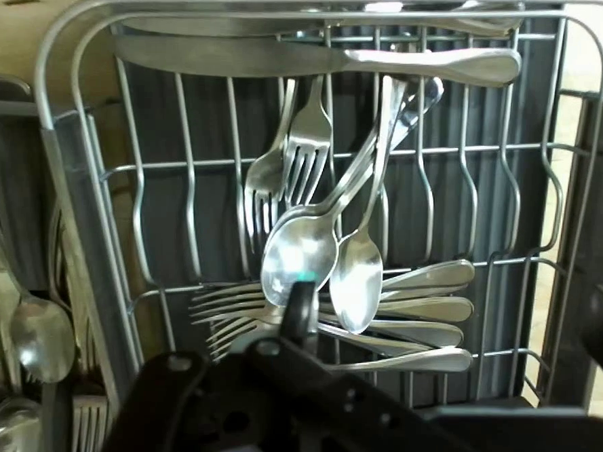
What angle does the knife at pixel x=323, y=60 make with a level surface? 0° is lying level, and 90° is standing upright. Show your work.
Ends: left x=115, y=52; right x=520, y=68
Axis, right to left (right, down, forward): [-1.00, 0.03, -0.08]
Up: [0.04, 0.36, -0.93]
Result: 2 degrees

